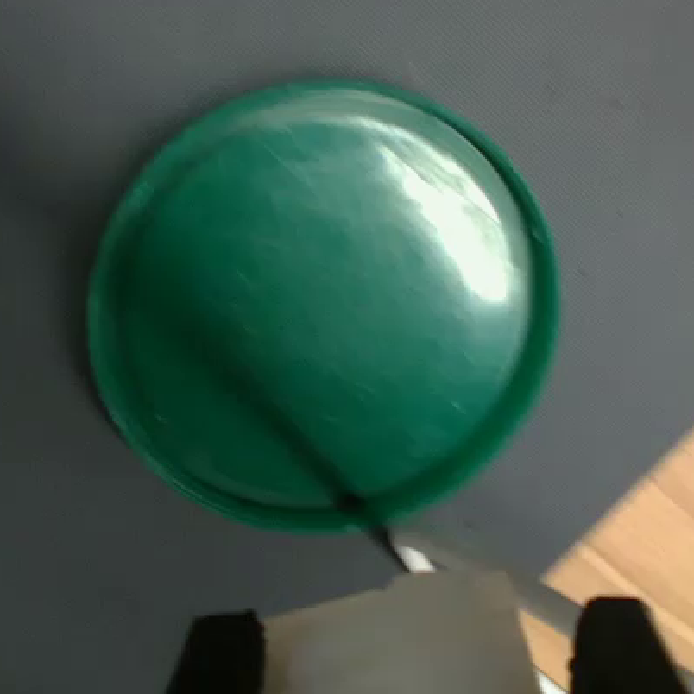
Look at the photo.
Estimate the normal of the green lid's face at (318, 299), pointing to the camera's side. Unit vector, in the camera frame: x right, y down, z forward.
(0.12, 0.36, -0.93)
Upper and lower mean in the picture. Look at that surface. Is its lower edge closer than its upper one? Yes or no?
No
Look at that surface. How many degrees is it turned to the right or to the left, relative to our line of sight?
6 degrees right
